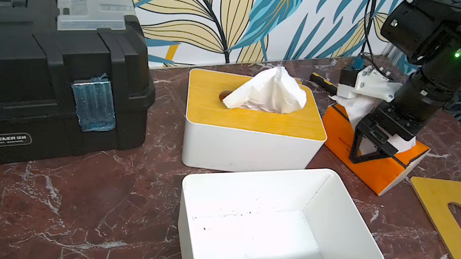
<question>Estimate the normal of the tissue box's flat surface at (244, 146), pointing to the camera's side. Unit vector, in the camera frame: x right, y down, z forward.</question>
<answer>x=0.06, y=0.71, z=-0.70</answer>
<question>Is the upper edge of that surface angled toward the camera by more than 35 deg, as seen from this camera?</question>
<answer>yes</answer>
